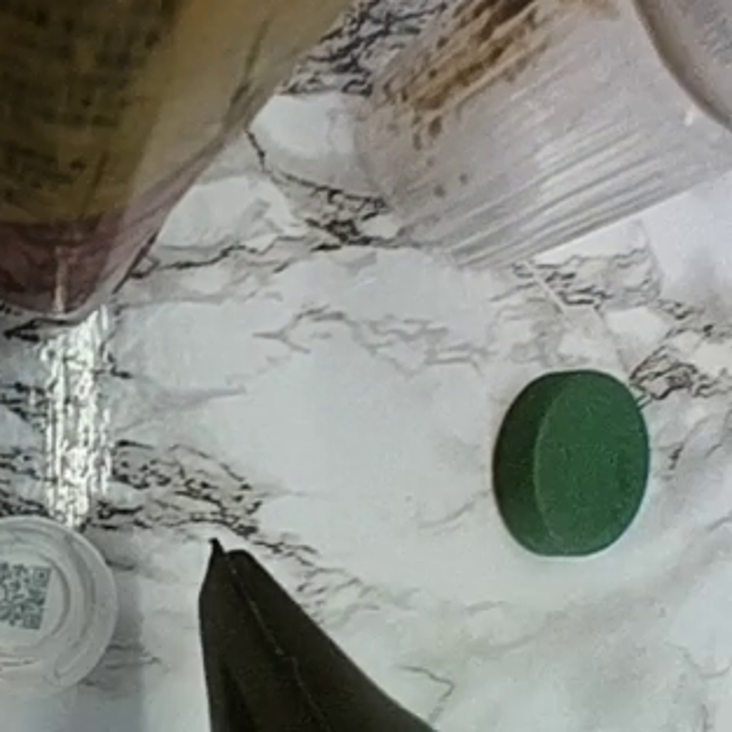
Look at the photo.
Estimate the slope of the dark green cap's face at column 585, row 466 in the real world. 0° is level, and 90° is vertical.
1°
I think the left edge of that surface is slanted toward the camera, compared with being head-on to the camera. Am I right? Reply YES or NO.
YES
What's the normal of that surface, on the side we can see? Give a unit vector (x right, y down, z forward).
(0.48, -0.09, -0.87)
